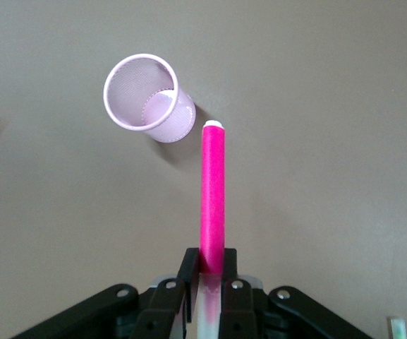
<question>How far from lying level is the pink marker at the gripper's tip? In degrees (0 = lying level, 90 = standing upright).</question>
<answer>16°.</answer>
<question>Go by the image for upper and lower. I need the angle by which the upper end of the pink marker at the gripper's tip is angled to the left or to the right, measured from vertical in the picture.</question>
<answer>1° right.</answer>
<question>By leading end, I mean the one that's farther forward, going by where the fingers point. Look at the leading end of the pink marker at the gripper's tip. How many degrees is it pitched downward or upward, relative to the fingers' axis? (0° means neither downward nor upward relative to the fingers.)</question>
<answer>64° up.</answer>
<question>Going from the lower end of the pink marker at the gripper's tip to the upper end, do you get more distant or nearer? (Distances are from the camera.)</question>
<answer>More distant.</answer>
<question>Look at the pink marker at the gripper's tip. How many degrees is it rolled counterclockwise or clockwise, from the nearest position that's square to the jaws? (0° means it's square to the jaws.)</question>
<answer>1° CW.</answer>
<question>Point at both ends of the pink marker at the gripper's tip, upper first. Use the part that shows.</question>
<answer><214, 121> and <211, 273></answer>
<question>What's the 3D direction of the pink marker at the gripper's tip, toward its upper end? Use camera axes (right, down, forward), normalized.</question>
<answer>(0.03, -0.93, 0.36)</answer>
